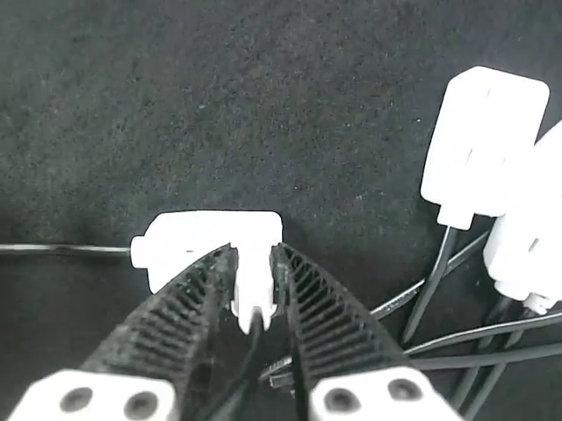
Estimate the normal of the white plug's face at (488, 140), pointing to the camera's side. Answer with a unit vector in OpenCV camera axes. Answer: x=-0.12, y=0.11, z=-0.99
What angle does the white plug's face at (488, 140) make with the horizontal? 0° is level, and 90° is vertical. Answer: 6 degrees.
